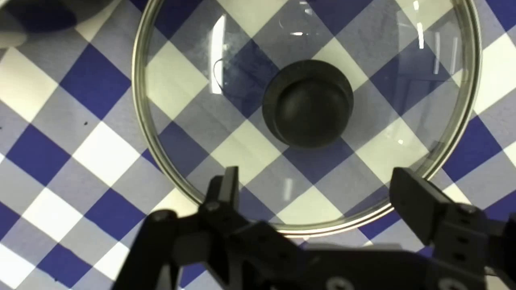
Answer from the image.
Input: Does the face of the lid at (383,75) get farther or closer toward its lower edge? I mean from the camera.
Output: farther
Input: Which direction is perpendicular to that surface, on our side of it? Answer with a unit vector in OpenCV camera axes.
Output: [-0.03, 0.37, -0.93]
